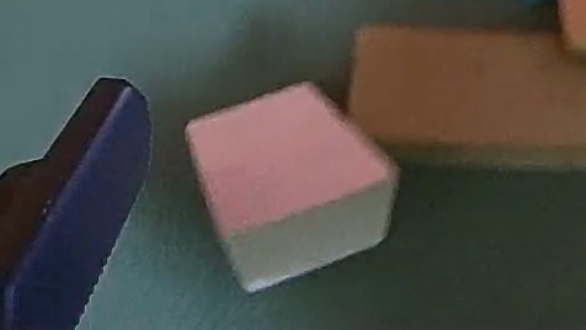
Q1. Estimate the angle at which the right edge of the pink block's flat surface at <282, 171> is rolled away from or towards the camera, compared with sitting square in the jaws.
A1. 1 deg towards

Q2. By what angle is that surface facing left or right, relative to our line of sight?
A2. 8 deg left

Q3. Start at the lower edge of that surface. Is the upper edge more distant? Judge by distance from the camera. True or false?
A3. true

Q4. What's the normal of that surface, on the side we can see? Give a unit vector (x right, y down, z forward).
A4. (-0.10, -0.56, -0.82)

